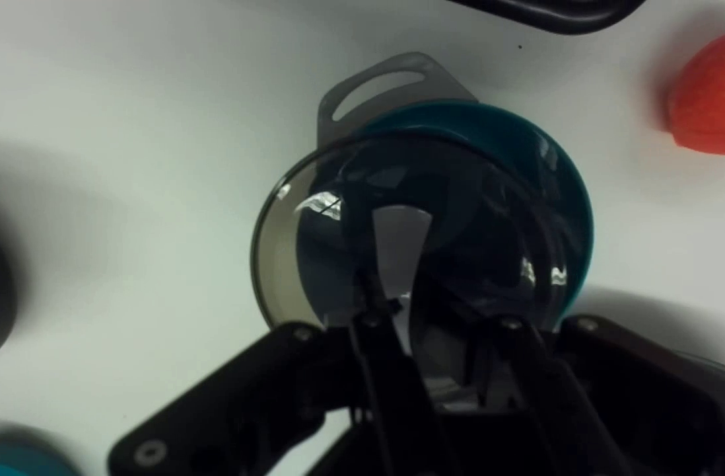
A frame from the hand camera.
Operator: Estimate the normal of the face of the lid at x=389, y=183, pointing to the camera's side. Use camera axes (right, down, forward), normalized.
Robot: (-0.01, 0.27, -0.96)
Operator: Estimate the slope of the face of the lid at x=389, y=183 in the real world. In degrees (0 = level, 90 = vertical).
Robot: 1°
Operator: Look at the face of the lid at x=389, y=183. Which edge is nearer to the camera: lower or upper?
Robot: upper
